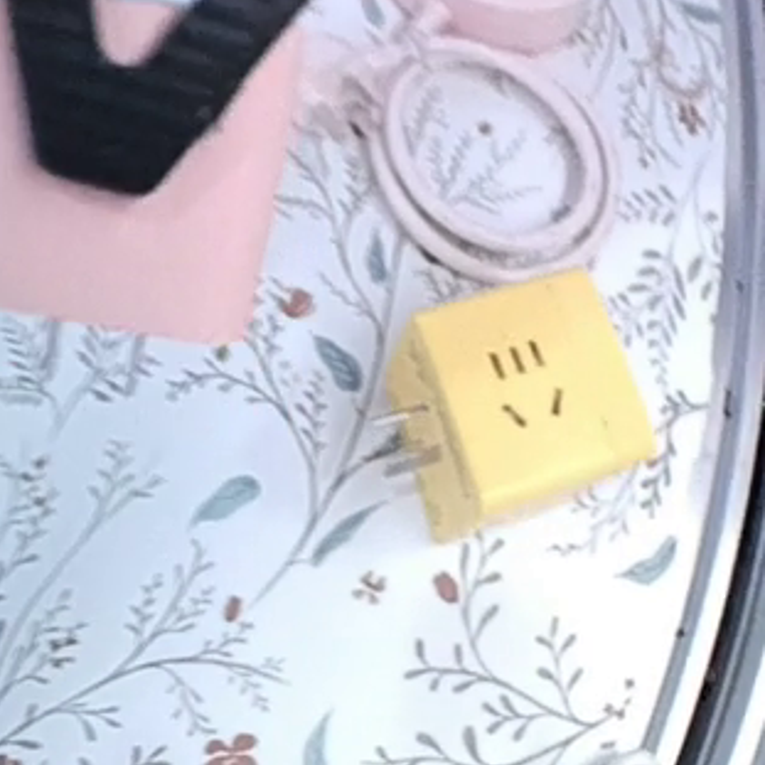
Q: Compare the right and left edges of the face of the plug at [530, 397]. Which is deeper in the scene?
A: right
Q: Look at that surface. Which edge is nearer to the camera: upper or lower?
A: lower
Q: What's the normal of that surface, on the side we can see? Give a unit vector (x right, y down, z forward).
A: (0.15, -0.32, -0.94)
